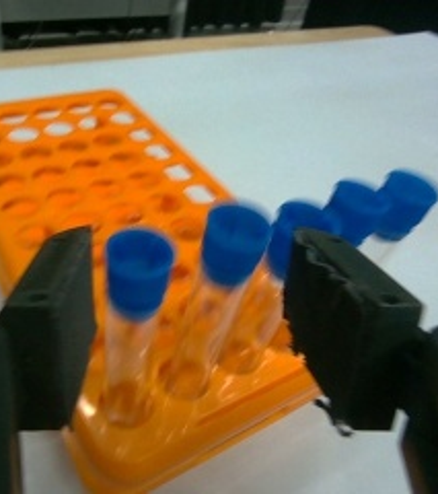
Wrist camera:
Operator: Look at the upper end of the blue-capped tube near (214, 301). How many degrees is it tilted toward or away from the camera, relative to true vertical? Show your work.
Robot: Ends: upper (248, 206); lower (180, 398)
Axis, lower to upper (right, down, forward): [0.22, -0.70, -0.68]
Up: [0.20, -0.72, -0.66]
Result: Toward by 1 deg
